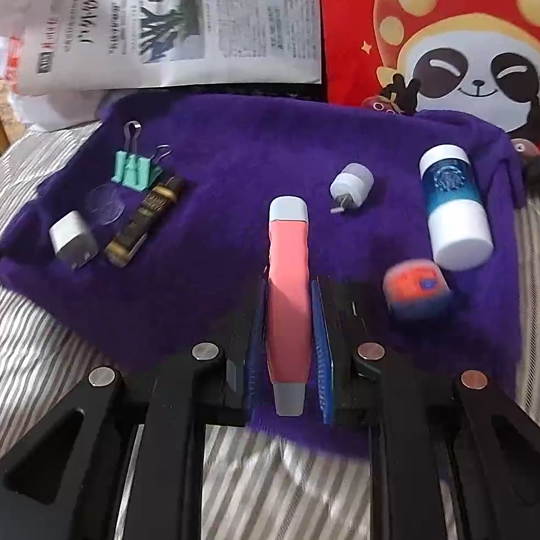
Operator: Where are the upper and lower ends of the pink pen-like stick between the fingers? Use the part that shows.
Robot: (287, 196) and (289, 416)
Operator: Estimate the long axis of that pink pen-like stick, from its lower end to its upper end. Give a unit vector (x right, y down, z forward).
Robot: x=0.02, y=-0.92, z=0.39
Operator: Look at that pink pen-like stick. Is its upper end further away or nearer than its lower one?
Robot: Further away.
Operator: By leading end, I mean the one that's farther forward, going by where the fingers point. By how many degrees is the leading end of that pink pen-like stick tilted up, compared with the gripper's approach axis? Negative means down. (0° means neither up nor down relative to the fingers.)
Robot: 40
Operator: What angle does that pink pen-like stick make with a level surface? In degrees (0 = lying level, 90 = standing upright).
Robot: 4°.
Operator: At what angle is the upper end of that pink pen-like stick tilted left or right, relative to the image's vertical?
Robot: 1° left.
